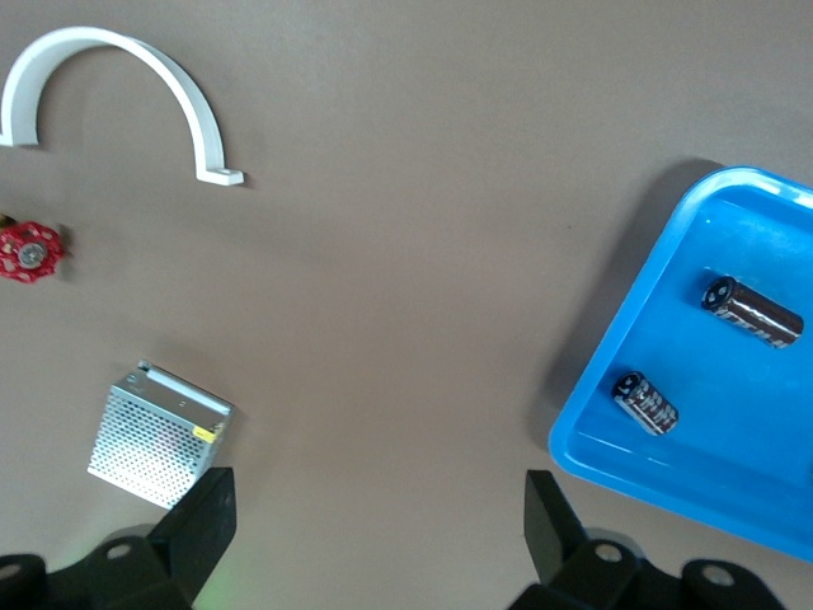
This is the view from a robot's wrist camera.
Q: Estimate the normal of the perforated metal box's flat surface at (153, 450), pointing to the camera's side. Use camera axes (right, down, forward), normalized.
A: (-0.12, 0.33, -0.94)
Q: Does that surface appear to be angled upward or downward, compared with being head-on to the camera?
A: downward
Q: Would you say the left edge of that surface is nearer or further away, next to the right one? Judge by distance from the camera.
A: further away
